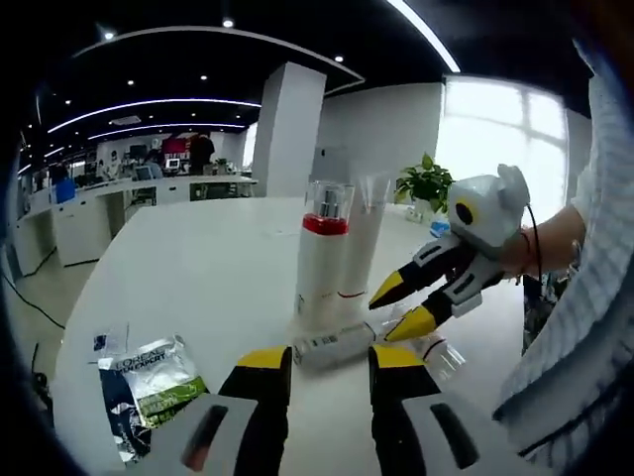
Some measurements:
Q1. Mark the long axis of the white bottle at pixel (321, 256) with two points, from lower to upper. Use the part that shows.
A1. (314, 331) and (329, 182)

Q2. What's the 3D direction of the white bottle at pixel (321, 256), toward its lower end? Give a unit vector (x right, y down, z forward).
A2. [-0.09, 0.97, 0.23]

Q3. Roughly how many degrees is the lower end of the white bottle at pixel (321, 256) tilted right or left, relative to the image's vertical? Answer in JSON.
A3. {"direction": "left", "degrees": 6}

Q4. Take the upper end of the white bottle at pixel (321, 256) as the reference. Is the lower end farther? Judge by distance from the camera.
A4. Yes

